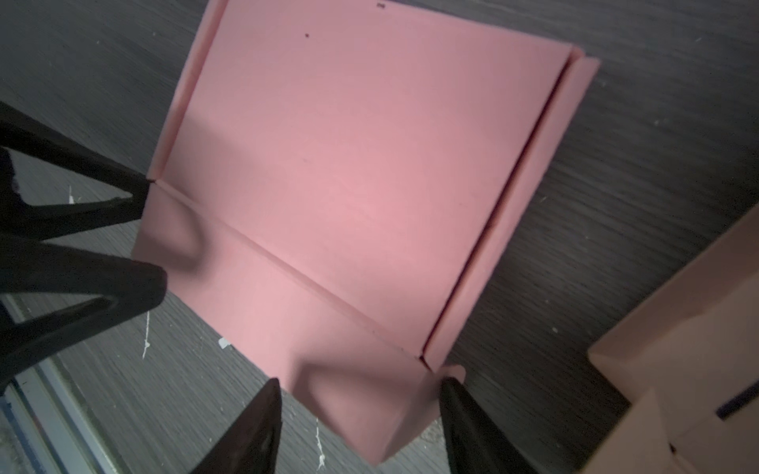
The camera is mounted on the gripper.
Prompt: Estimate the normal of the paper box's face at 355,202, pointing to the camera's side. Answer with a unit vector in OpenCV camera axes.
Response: x=-0.26, y=-0.07, z=-0.96

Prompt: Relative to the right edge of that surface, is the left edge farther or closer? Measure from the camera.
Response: Farther

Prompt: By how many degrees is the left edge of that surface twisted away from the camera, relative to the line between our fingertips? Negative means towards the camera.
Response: 19

